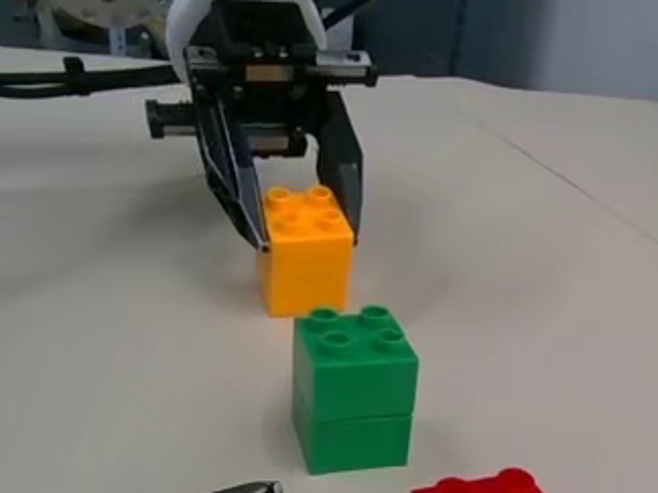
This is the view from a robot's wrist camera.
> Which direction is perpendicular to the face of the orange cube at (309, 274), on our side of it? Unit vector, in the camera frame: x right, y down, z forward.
x=0.26, y=0.49, z=-0.83
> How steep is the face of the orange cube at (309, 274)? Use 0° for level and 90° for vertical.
84 degrees
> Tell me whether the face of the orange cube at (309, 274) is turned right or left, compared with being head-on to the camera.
right
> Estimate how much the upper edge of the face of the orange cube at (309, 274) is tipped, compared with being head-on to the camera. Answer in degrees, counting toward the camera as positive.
32
